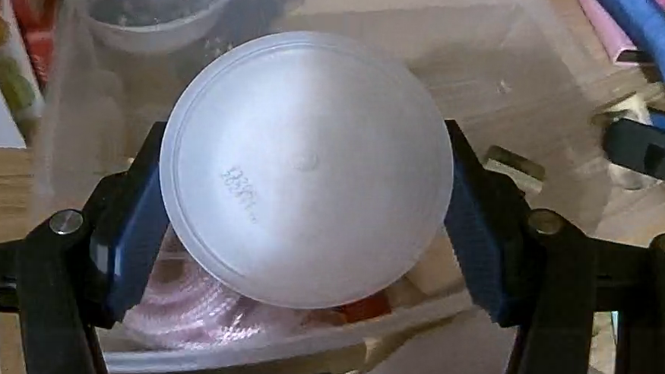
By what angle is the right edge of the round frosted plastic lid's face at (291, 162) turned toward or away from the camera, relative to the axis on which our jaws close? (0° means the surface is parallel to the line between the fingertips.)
away from the camera by 2°
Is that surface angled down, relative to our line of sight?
no
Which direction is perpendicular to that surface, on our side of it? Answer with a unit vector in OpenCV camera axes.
x=0.11, y=-0.14, z=-0.98
